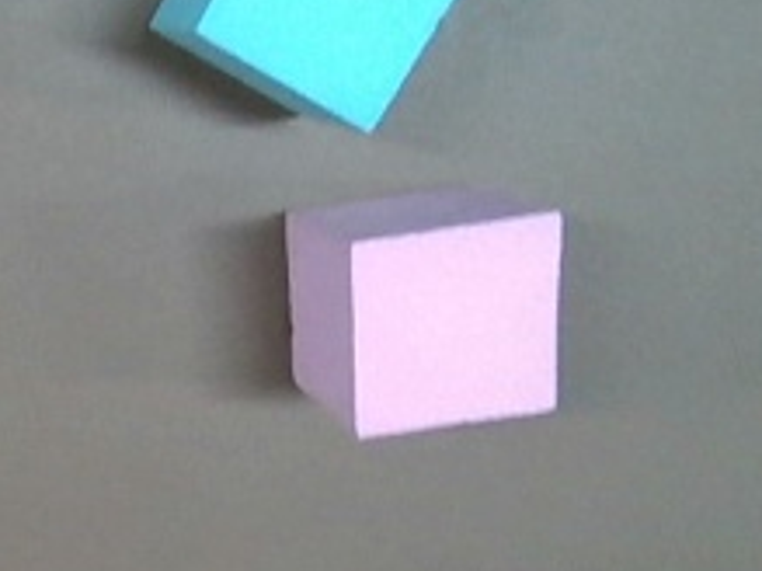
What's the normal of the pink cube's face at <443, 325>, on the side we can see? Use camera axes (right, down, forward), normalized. (0.32, 0.19, -0.93)
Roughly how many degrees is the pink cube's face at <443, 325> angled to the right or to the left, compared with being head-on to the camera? to the right by 21 degrees
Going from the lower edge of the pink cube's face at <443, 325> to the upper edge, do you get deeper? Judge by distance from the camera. no
